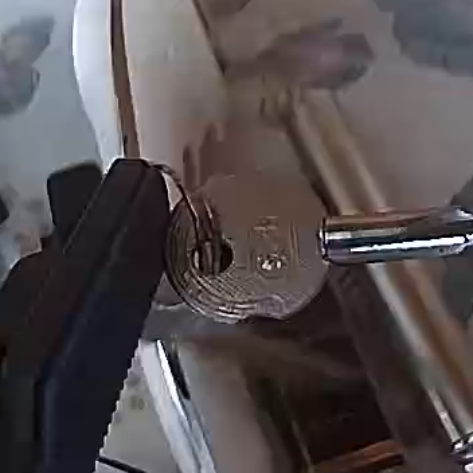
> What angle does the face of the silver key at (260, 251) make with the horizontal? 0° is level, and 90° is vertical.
13°
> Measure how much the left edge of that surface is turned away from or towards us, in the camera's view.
3° away
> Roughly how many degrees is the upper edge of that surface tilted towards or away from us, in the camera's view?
18° away
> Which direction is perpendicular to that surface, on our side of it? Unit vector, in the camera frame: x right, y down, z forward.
(-0.07, -0.32, -0.94)
